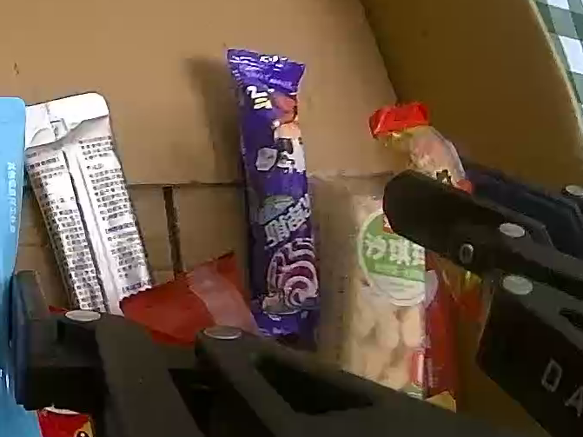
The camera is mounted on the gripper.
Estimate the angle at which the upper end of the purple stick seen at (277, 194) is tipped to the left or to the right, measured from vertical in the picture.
to the left by 5 deg
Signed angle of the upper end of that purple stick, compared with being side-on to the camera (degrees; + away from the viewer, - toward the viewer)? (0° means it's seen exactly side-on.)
10
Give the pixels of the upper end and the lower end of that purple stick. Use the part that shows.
(258, 44) and (286, 344)
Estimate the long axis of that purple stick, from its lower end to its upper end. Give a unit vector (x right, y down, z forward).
[-0.10, -0.99, 0.13]
